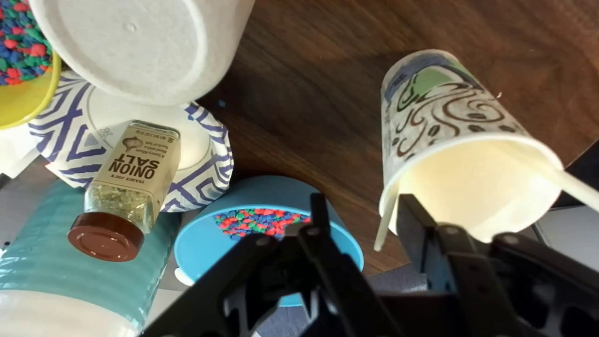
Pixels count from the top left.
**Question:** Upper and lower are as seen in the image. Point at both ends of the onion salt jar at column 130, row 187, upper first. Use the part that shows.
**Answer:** column 160, row 122 and column 96, row 258

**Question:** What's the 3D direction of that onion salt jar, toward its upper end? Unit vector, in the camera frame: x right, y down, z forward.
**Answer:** (0.05, -0.75, 0.65)

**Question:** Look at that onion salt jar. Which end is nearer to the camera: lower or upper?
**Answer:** Lower.

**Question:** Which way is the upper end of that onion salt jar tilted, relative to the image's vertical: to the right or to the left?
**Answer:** Right.

